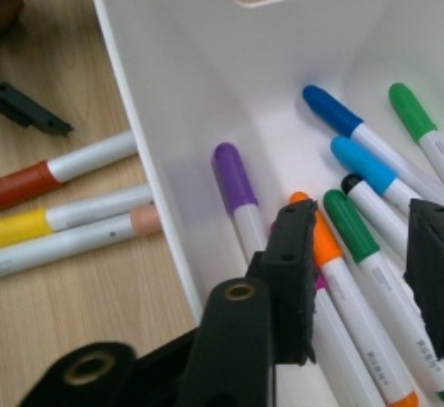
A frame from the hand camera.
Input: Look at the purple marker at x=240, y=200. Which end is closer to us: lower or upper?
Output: the lower end
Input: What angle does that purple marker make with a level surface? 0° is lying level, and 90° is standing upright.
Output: 5°
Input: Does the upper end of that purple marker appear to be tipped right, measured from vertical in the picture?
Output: no
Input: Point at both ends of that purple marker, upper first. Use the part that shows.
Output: x=220, y=143 and x=261, y=256
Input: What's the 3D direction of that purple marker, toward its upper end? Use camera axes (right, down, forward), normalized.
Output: (-0.30, -0.90, 0.32)
